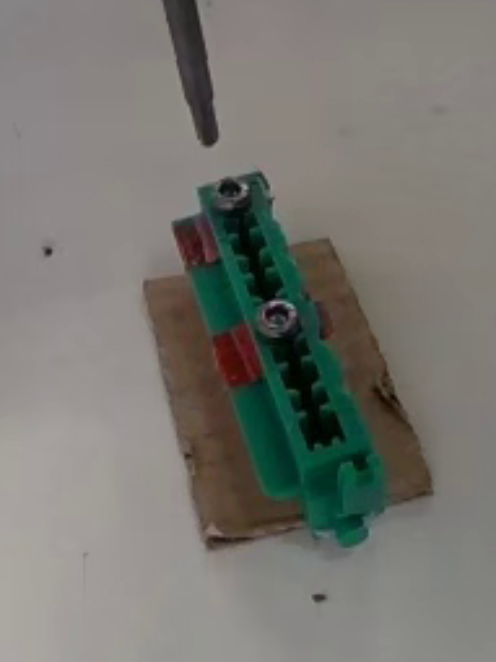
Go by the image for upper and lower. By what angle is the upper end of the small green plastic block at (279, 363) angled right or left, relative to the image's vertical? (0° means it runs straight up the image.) Left by 21 degrees.
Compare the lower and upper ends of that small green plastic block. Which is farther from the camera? The upper end.
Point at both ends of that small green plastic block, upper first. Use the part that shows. (209, 184) and (350, 545)
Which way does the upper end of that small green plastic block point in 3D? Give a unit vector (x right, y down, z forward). [-0.29, -0.77, 0.56]
